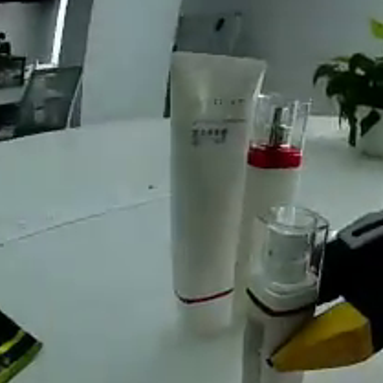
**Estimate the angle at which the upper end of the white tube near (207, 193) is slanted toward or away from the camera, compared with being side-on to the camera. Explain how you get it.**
Ends: upper (224, 56); lower (202, 332)
Axis, lower to upper (right, down, forward): [0.05, -0.96, -0.29]
Result: toward by 19 degrees

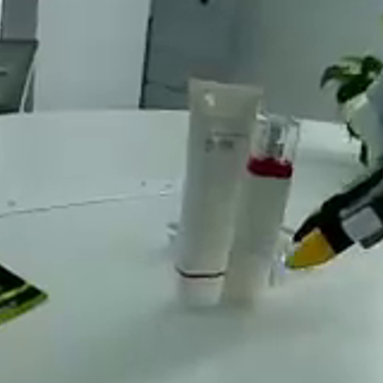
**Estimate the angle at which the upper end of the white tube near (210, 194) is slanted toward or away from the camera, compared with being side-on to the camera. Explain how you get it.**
Ends: upper (226, 83); lower (192, 305)
Axis, lower to upper (right, down, forward): [0.14, -0.95, -0.27]
Result: toward by 17 degrees

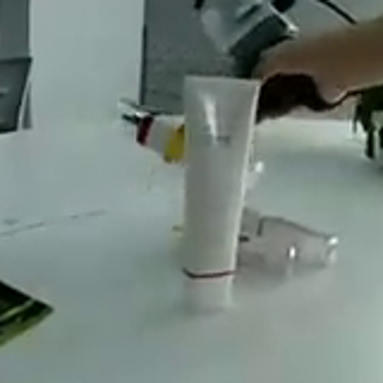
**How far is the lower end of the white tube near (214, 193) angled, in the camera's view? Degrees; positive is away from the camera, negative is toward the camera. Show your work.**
Ends: lower (204, 310); upper (221, 77)
Axis, upper to lower (right, down, forward): [-0.06, 0.96, 0.27]
Result: 17

